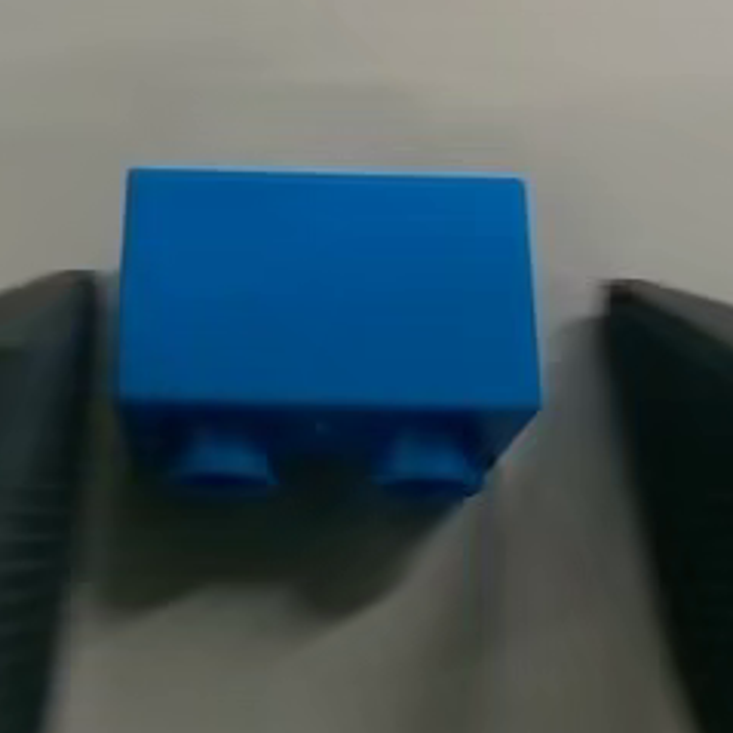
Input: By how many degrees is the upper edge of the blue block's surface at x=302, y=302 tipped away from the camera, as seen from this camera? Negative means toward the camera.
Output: 21
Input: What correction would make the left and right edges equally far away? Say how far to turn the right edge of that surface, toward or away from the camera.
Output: Turn it toward the camera by 2 degrees
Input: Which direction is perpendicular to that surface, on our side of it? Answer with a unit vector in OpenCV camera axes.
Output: x=0.09, y=-0.30, z=-0.95
